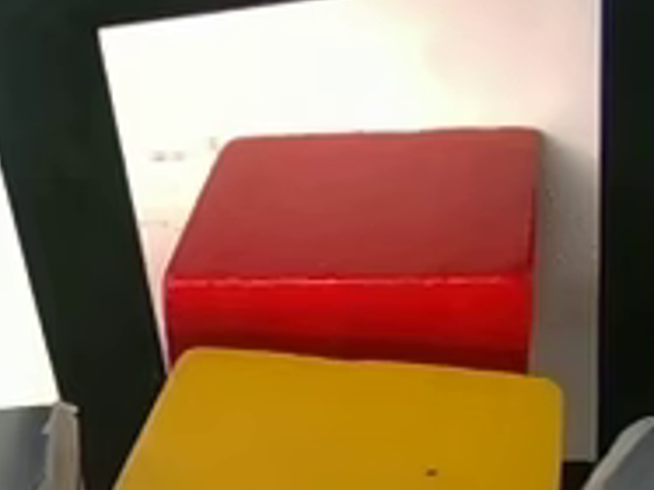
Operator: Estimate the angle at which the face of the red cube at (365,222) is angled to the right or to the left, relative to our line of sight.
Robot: 6 deg to the left
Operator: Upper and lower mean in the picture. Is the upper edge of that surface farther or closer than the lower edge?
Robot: Farther
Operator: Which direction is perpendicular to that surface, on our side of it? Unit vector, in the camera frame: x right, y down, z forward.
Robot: (-0.05, -0.91, -0.41)
